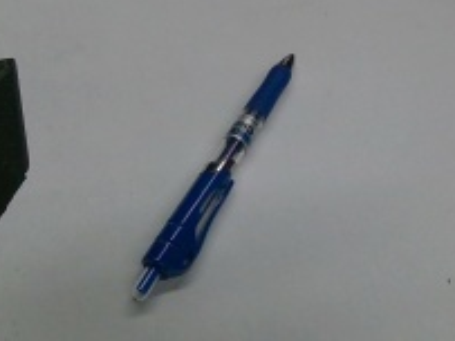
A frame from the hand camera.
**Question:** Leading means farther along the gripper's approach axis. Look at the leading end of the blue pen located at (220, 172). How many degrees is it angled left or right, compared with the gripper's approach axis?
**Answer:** 27° right

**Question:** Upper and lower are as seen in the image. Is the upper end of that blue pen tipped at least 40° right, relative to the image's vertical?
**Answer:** nope

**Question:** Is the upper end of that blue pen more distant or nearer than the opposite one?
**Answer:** more distant

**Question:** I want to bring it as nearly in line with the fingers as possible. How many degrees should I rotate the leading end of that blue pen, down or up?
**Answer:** turn it 22° down

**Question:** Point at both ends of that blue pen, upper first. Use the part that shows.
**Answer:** (291, 54) and (141, 303)

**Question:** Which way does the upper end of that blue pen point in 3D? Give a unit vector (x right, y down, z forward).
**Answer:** x=0.42, y=-0.70, z=0.57

